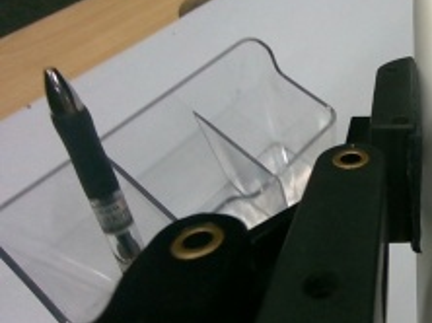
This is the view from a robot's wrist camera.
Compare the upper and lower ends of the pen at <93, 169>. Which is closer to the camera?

upper

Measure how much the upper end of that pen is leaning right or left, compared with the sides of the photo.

left by 24°

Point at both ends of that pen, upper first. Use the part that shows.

<49, 68> and <135, 264>

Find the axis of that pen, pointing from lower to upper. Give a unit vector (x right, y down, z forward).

x=-0.22, y=-0.83, z=-0.51

